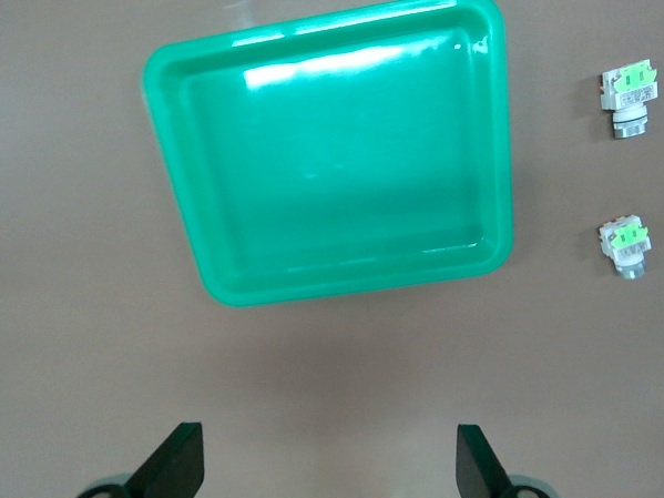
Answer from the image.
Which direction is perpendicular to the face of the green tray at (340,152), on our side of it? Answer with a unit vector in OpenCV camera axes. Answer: (-0.09, 0.33, -0.94)
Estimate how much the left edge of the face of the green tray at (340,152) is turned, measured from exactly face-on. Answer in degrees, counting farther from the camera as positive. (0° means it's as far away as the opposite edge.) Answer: 4
